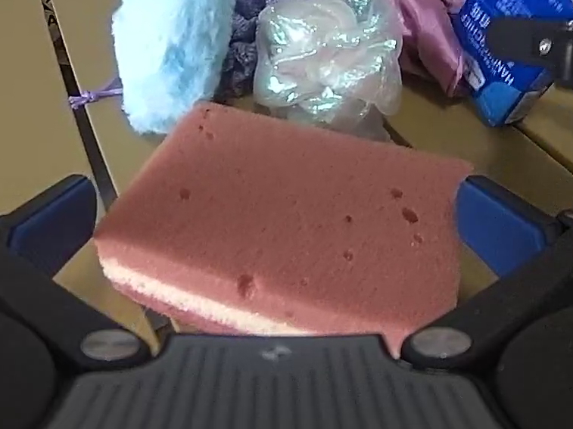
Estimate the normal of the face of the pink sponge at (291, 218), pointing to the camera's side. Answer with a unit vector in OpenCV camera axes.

x=0.00, y=-0.64, z=-0.77

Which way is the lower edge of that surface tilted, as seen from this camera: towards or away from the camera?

Towards

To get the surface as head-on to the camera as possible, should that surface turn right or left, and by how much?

0°

